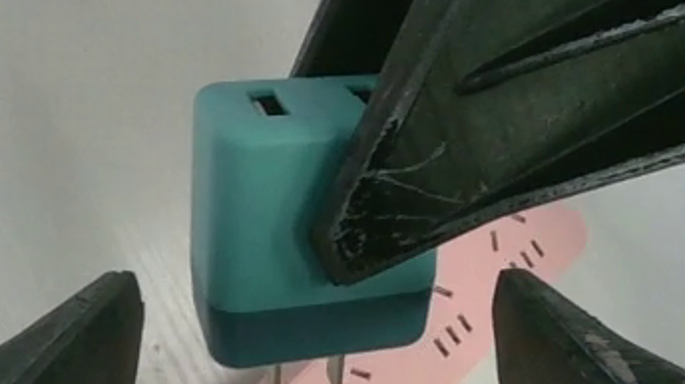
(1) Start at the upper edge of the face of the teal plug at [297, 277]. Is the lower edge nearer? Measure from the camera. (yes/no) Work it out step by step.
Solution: Normal (right, down, forward): [0.27, 0.43, -0.86]
Result: no
